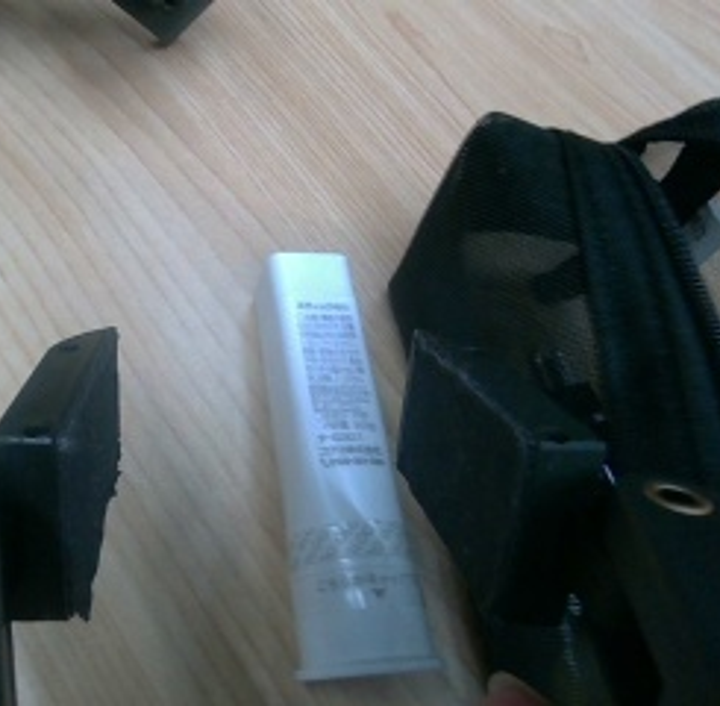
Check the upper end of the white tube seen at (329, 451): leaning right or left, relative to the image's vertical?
left
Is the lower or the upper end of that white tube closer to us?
lower
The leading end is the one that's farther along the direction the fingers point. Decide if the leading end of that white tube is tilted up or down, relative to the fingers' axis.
up
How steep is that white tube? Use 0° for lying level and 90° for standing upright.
2 degrees
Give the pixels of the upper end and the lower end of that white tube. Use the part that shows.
(299, 250) and (362, 676)
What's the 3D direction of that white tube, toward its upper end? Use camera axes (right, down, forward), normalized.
[-0.16, -0.87, 0.46]
